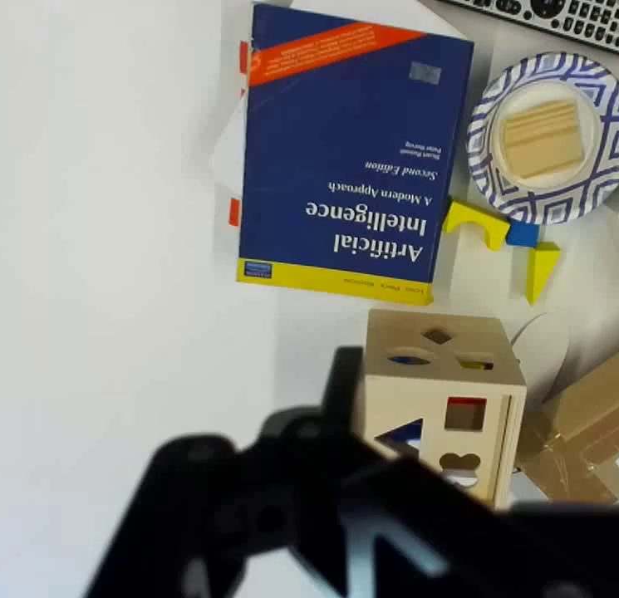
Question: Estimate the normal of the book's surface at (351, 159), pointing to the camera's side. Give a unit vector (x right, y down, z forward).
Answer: [-0.07, 0.39, -0.92]

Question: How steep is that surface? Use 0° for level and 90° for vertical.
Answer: 3 degrees

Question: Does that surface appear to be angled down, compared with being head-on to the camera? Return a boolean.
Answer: true

